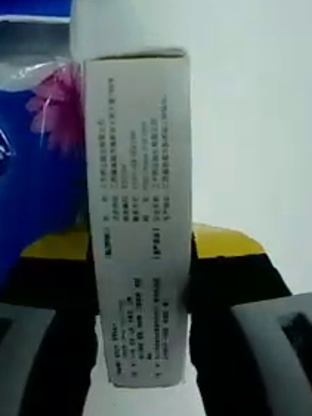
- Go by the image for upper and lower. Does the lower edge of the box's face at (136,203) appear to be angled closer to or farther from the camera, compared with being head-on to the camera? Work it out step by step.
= Normal (right, down, forward): x=0.03, y=0.24, z=-0.97
Result: Farther from the camera.
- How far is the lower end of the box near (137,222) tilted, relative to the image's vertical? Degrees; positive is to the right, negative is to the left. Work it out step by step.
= Ends: lower (144,387); upper (132,53)
Result: 2
